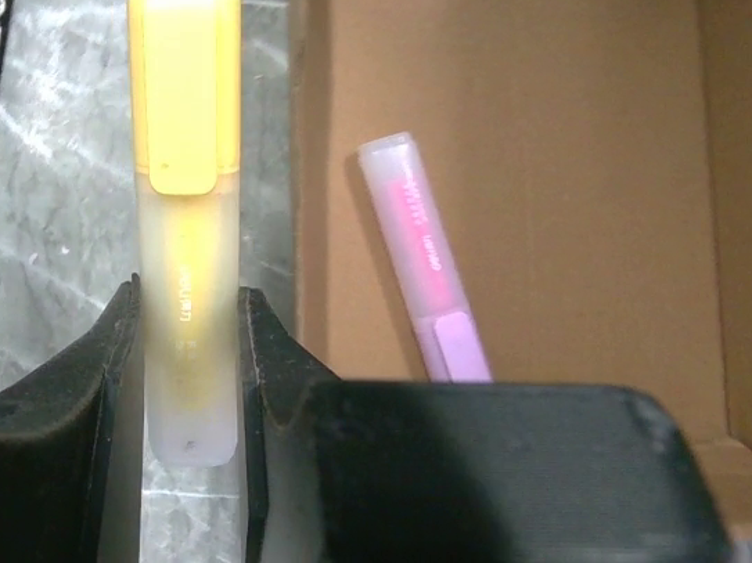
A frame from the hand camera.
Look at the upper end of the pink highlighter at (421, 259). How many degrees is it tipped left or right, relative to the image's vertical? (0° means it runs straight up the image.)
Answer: 18 deg left
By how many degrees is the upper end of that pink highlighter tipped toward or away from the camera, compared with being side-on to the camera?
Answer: 3 deg toward
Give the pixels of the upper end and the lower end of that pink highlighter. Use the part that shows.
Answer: (383, 138) and (462, 387)
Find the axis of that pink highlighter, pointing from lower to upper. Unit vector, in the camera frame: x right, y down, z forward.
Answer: (-0.28, -0.96, -0.06)
